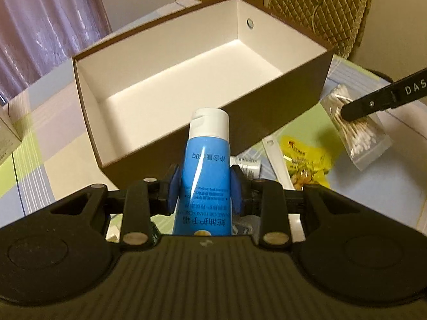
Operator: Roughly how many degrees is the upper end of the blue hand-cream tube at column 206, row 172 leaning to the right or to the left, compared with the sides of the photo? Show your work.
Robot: Ends: upper column 211, row 108; lower column 200, row 236
Result: 5° right
